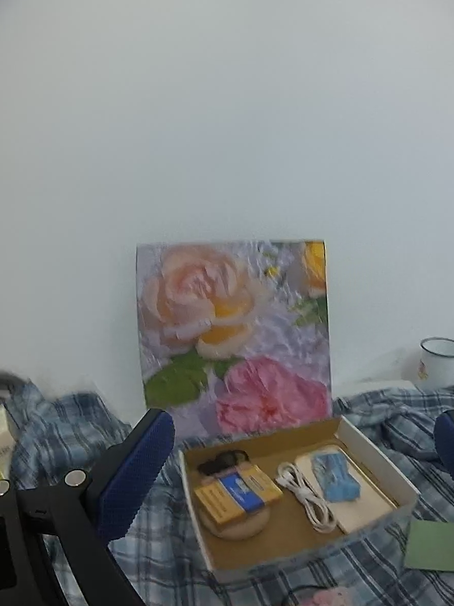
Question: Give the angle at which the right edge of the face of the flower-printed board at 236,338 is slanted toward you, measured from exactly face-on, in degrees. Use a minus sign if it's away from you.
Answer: -3

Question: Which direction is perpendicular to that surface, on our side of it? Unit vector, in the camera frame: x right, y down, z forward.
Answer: [0.03, -0.06, -1.00]

